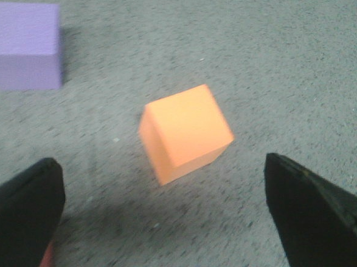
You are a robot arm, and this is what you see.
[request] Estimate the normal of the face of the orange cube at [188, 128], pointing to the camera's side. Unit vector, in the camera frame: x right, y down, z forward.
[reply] [0.23, -0.38, -0.90]
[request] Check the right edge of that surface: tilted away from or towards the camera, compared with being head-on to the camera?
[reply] away
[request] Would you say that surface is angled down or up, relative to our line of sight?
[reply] up
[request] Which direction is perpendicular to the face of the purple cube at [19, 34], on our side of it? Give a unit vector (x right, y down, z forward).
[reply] [0.22, -0.39, -0.89]
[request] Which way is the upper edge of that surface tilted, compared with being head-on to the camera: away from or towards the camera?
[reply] away
